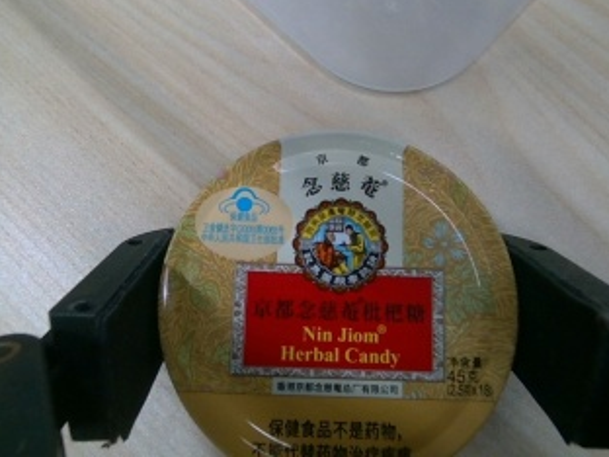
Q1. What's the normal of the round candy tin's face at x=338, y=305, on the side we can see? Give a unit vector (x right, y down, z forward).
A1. (0.05, -0.13, -0.99)

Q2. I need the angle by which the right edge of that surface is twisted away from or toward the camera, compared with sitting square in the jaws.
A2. 0 degrees.

